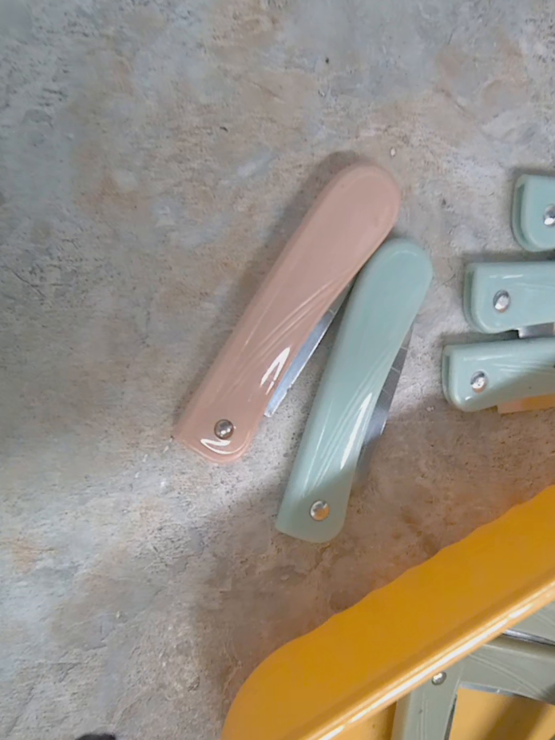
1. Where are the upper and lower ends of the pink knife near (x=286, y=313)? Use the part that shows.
(x=377, y=162) and (x=199, y=455)
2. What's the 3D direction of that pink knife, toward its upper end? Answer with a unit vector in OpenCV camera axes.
[0.55, -0.84, -0.05]
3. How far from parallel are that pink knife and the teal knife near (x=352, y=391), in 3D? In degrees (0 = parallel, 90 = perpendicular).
13 deg
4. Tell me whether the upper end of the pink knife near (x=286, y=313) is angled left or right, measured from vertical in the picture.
Right
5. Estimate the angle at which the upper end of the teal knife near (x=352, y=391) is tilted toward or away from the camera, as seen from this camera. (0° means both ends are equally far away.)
Toward the camera by 2 deg
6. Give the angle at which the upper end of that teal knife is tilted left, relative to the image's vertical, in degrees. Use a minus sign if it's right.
-20
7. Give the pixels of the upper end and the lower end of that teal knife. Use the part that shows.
(x=406, y=238) and (x=299, y=539)
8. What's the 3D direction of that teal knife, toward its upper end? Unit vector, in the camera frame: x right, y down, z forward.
[0.35, -0.94, -0.05]
